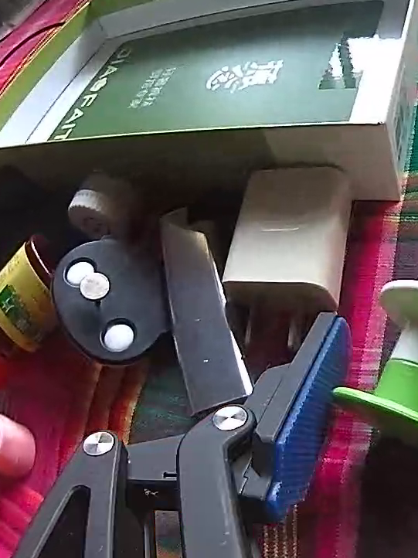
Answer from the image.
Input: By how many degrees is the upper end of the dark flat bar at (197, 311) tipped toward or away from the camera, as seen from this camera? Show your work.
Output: Ends: upper (178, 212); lower (224, 408)
Axis, lower to upper (right, down, forward): x=-0.18, y=-0.77, z=0.61
Result: 36 degrees away from the camera
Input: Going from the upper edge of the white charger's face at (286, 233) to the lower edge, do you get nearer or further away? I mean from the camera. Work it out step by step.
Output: Normal (right, down, forward): x=-0.44, y=-0.45, z=-0.77
Result: nearer
